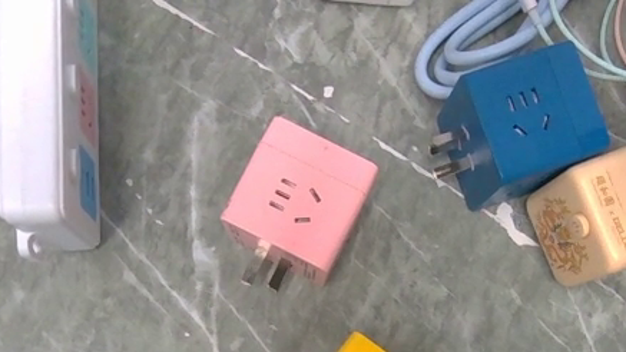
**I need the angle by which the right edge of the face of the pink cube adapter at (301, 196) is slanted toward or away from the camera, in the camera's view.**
0 degrees.

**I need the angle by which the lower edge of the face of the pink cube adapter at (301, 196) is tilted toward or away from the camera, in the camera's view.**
16 degrees toward the camera.

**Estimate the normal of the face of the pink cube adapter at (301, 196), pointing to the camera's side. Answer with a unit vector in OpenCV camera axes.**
(0.02, -0.30, -0.95)

